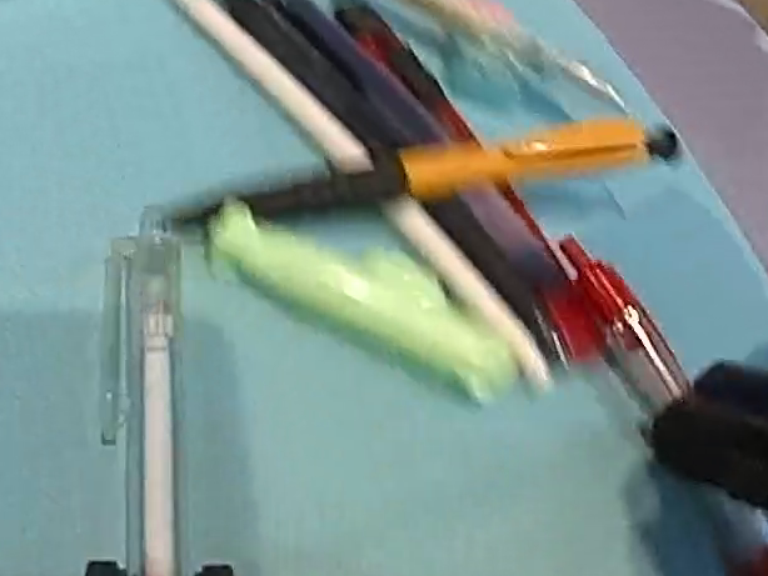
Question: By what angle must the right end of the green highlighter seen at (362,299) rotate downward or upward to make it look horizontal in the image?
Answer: Turn it 25 degrees upward

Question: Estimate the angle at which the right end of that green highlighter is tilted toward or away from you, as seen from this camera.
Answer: 6 degrees away from me

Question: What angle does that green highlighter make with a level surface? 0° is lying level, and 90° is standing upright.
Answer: 0 degrees

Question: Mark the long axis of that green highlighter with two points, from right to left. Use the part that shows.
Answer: (517,374) and (204,230)

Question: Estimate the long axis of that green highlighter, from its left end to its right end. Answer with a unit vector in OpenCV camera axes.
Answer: x=0.90, y=0.41, z=0.12

